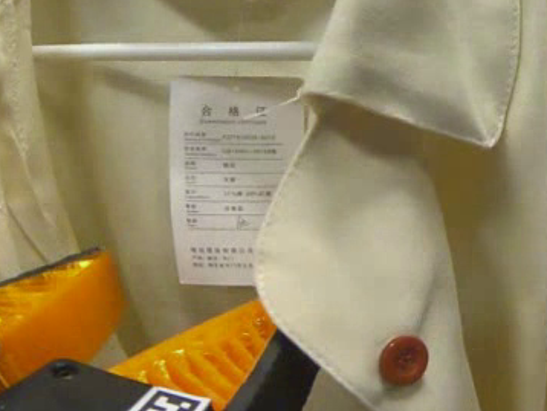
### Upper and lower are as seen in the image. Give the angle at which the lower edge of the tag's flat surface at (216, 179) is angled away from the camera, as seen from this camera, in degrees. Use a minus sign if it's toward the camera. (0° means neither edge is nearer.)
2

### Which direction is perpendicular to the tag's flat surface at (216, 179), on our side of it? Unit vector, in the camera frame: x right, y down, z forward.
x=0.09, y=0.09, z=-0.99

